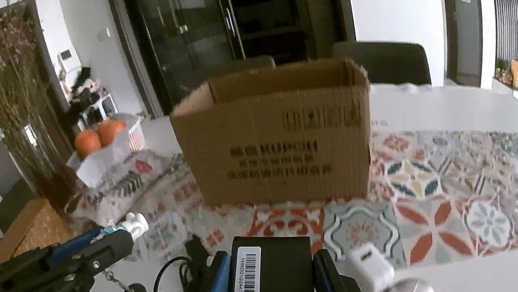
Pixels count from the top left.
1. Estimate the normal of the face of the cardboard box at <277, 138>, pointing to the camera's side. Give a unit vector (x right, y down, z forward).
x=-0.18, y=0.54, z=-0.82
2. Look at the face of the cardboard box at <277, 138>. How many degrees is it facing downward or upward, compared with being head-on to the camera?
31° down
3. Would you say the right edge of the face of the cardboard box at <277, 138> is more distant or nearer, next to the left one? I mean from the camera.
nearer
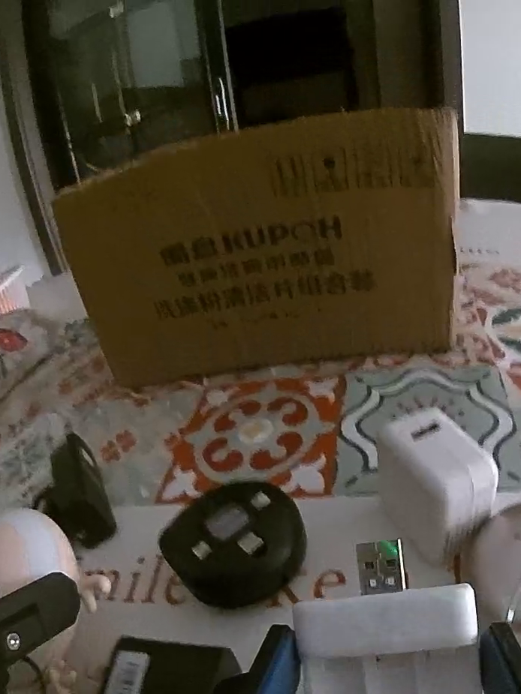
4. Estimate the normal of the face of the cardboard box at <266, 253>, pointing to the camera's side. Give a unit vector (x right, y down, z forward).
x=-0.20, y=0.53, z=-0.83
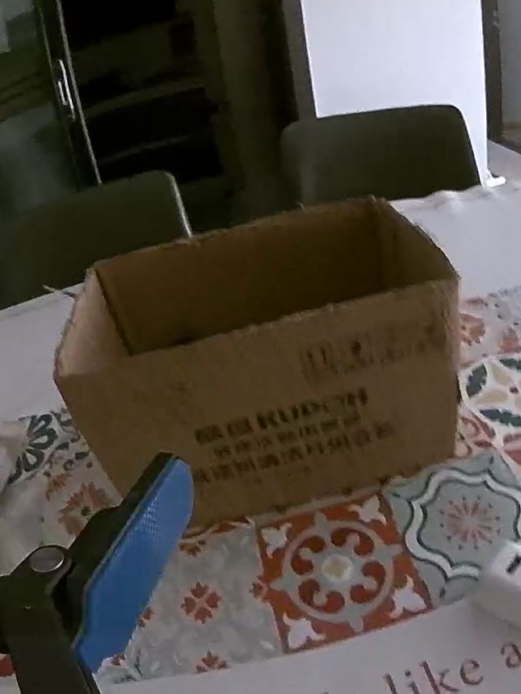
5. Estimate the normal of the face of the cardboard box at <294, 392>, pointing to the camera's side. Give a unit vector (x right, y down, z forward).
x=0.13, y=0.57, z=-0.81
